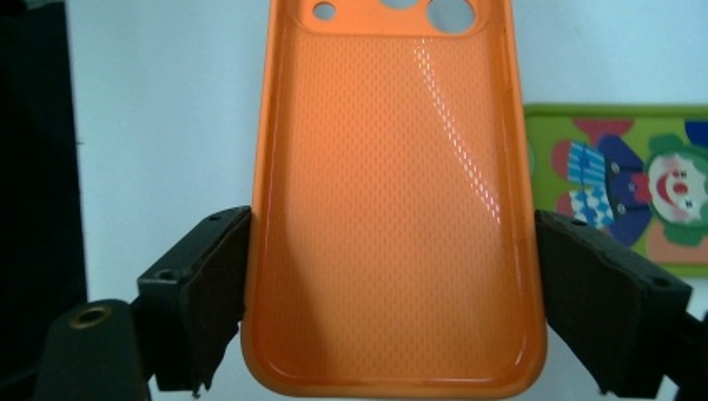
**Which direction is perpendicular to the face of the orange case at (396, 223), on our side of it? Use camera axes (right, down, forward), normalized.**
(0.00, -0.26, -0.97)

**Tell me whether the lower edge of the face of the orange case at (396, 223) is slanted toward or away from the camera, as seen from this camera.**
toward

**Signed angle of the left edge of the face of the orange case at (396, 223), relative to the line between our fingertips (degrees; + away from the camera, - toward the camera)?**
0

